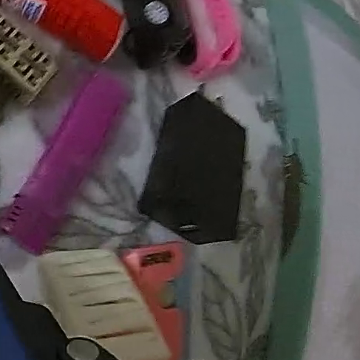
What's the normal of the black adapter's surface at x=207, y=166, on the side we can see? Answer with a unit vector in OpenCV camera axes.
[0.65, -0.21, -0.73]
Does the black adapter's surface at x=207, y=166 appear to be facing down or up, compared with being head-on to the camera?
Up
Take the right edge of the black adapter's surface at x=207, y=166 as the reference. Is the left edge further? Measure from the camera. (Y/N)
N
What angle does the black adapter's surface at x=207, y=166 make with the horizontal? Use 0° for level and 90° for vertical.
4°
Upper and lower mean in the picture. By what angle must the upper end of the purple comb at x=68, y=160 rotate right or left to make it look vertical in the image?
Turn it 30° left
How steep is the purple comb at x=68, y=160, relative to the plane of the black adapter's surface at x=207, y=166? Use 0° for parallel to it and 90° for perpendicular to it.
3°
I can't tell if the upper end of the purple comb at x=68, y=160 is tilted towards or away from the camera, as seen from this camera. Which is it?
Away
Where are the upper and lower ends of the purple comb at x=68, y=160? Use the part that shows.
x=115, y=73 and x=16, y=244
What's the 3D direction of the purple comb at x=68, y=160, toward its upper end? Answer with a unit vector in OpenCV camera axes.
[0.36, -0.80, 0.48]
